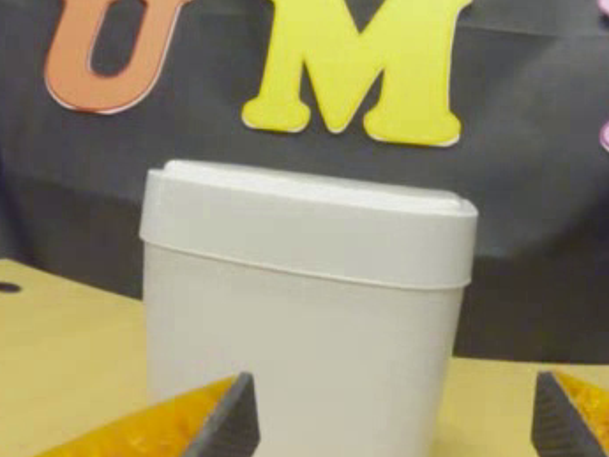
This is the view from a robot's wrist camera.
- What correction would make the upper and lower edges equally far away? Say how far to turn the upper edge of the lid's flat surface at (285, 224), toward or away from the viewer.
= Turn it away from the viewer by 4 degrees
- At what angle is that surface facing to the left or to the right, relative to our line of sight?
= Left by 18 degrees
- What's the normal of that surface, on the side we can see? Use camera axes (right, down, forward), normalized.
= (-0.27, 0.07, -0.96)
